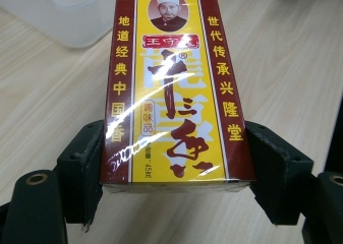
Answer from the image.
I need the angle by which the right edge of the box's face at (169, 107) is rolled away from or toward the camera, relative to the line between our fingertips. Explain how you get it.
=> Normal (right, down, forward): [0.09, -0.37, -0.92]
Line between the fingertips: [1.00, 0.00, 0.08]
Result: Away from the camera by 1°
